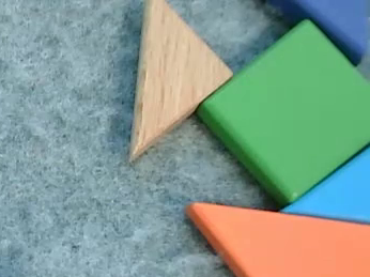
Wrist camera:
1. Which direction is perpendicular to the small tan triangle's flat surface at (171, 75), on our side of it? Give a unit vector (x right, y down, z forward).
(0.20, -0.34, -0.92)
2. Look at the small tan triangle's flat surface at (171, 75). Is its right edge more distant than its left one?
Yes
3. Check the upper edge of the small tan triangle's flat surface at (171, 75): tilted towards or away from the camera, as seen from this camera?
Away from the camera
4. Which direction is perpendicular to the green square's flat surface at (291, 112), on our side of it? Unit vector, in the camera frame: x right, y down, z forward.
(0.17, -0.31, -0.93)
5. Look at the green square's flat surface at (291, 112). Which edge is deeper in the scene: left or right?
The right edge
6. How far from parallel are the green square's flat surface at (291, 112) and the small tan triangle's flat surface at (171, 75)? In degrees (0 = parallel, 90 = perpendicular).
2 degrees
